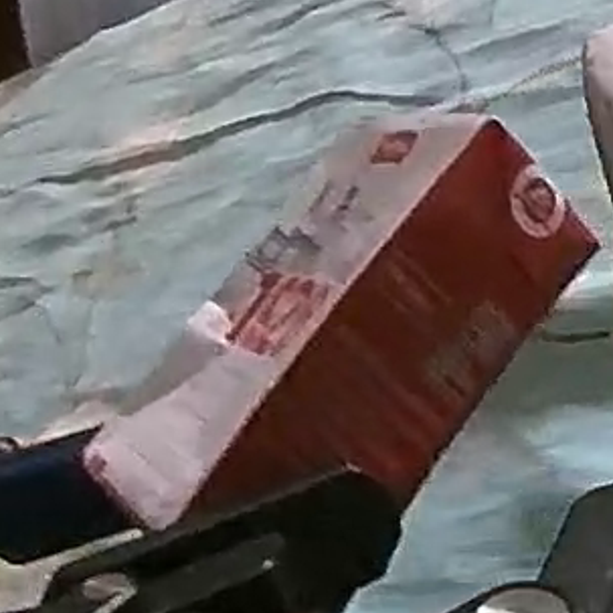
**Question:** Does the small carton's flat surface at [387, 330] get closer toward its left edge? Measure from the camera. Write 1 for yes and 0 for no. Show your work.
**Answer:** Normal (right, down, forward): (0.25, 0.06, -0.97)
Result: 1

